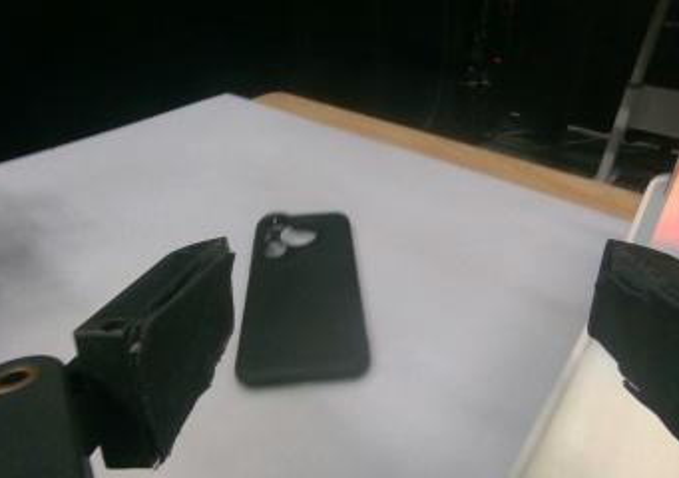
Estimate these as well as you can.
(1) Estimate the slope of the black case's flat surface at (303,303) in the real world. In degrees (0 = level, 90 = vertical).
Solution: 1 deg
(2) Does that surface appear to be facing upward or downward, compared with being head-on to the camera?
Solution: upward
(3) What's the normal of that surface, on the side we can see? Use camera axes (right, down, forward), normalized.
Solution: [-0.04, -0.80, -0.60]
